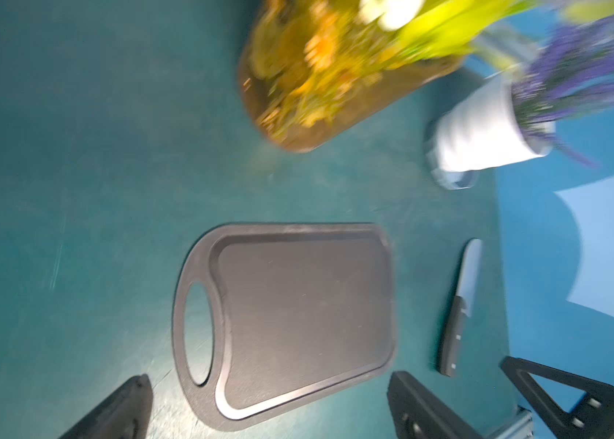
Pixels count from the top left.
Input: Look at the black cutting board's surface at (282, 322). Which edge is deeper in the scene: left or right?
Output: right
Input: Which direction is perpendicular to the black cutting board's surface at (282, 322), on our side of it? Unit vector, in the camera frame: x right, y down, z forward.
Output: [0.56, -0.09, -0.82]
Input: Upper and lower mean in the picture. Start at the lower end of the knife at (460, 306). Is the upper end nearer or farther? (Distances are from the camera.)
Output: farther
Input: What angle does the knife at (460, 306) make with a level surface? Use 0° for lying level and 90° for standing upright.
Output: 4°
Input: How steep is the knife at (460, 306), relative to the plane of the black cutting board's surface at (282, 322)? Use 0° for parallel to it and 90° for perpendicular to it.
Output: 4°
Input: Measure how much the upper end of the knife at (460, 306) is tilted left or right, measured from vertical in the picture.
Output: 15° right
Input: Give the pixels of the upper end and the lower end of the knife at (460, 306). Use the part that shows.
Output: (478, 239) and (442, 374)
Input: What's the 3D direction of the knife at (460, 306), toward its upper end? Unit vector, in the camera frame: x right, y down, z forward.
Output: [0.47, -0.74, 0.48]
